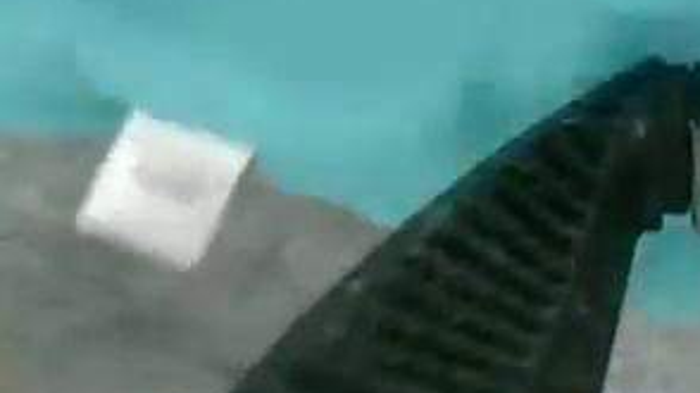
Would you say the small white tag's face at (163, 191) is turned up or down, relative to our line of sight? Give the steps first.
Normal (right, down, forward): [-0.29, 0.68, -0.67]
Result: down
